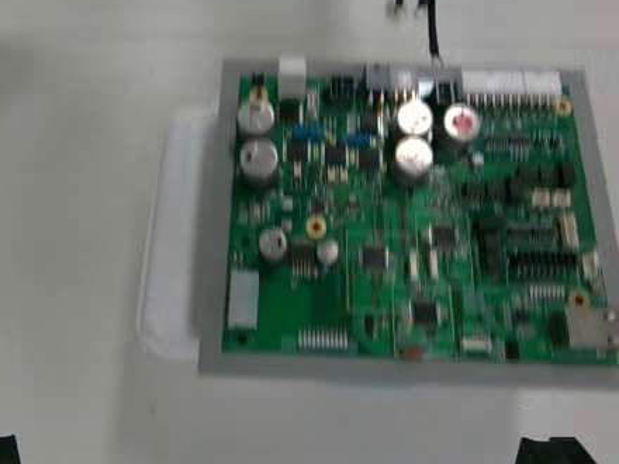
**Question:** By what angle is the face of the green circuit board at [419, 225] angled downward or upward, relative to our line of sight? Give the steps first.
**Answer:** Normal (right, down, forward): (0.04, -0.27, -0.96)
Result: upward by 17°

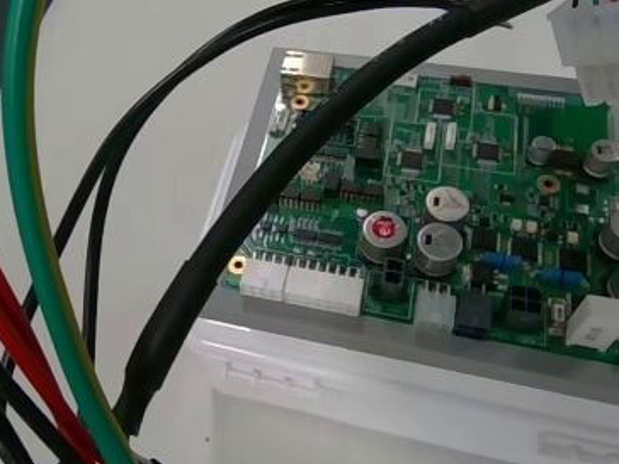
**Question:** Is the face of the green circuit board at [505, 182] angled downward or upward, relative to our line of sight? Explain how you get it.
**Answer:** Normal (right, down, forward): (-0.02, -0.55, -0.83)
Result: upward

